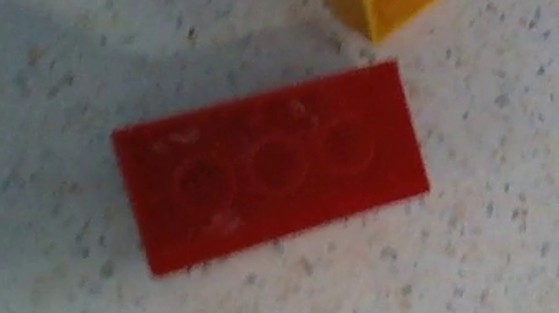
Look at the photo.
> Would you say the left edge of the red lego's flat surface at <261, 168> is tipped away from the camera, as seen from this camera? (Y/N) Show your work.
Normal (right, down, forward): (0.19, -0.05, -0.98)
Result: N
